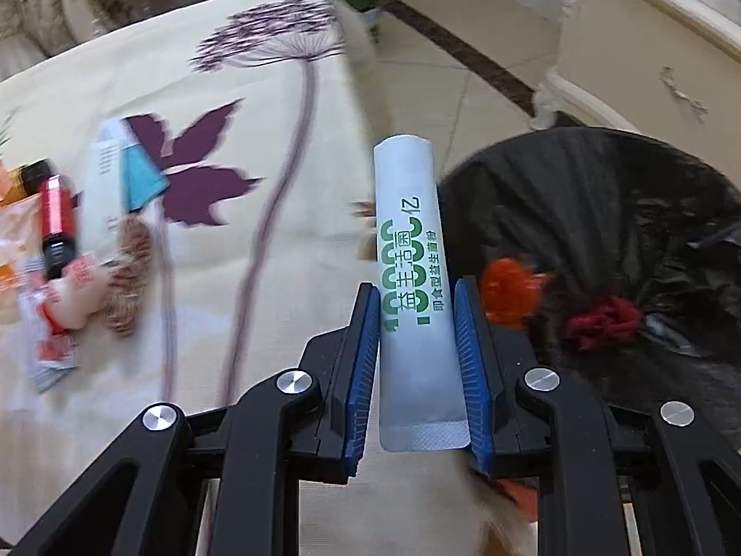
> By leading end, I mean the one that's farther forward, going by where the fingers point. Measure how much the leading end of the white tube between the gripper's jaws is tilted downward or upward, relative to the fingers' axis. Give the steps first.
Ends: upper [404, 135]; lower [426, 450]
Axis, lower to upper (right, down, forward): (-0.01, -0.91, 0.41)
Fingers: (0.09, -0.45, 0.89)
Result: Upward by 39°
